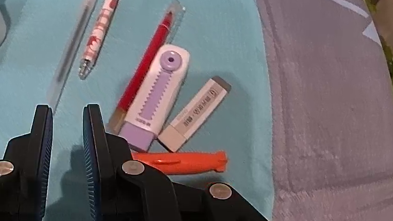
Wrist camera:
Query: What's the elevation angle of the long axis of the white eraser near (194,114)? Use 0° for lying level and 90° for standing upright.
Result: 2°
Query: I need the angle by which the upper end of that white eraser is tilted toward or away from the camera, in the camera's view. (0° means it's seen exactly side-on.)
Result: 23° away from the camera
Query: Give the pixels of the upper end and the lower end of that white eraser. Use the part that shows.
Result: (223,80) and (164,146)
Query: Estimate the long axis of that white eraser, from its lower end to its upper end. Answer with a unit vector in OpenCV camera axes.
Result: [0.62, -0.68, 0.39]
